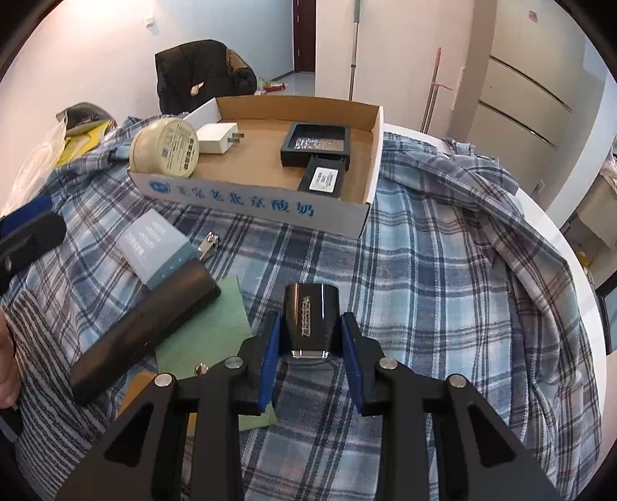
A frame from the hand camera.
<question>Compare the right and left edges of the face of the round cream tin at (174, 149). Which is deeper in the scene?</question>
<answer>Right</answer>
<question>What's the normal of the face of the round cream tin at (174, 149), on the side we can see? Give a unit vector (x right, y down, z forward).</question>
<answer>(0.97, 0.09, -0.23)</answer>
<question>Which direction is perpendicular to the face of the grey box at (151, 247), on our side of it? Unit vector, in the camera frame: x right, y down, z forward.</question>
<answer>(0.06, -0.56, -0.83)</answer>
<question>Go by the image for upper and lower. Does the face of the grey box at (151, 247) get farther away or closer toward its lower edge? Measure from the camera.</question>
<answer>Closer</answer>
